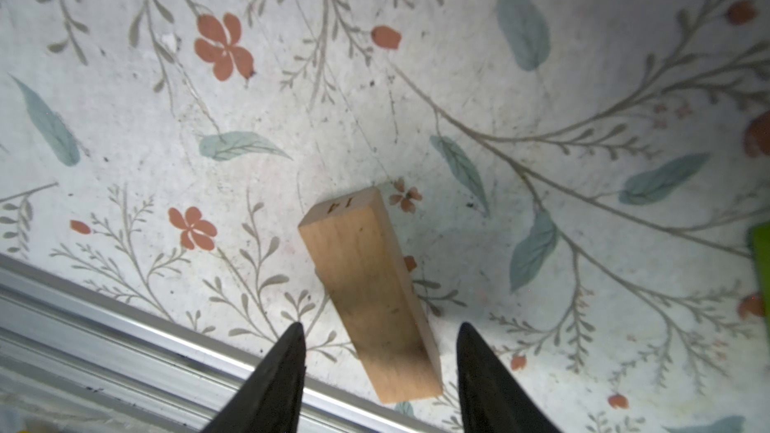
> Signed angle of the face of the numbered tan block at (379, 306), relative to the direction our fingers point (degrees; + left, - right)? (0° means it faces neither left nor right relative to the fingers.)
6
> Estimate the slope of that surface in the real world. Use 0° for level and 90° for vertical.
1 deg
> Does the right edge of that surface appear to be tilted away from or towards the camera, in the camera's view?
towards
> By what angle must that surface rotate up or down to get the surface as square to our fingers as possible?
turn it down by 7 deg
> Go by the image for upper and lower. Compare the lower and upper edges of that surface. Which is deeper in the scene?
lower
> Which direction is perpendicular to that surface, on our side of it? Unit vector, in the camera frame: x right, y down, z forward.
x=-0.09, y=0.45, z=-0.89
